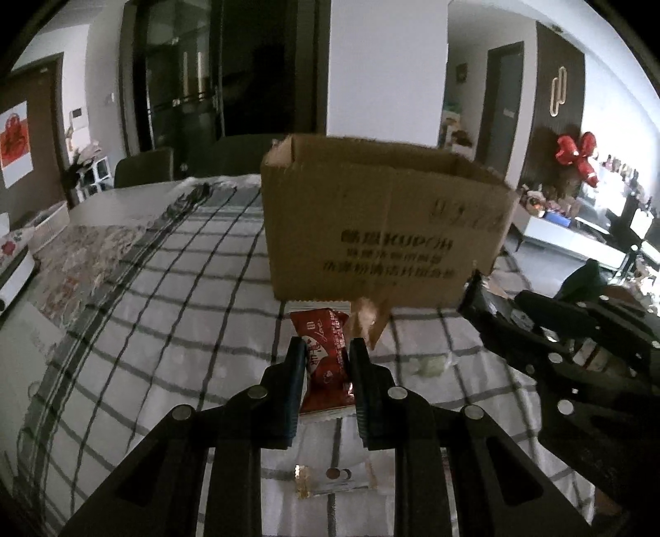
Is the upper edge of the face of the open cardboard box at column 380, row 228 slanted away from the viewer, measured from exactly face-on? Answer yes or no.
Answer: No
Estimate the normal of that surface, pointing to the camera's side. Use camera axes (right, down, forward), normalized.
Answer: (-0.04, 0.64, -0.77)
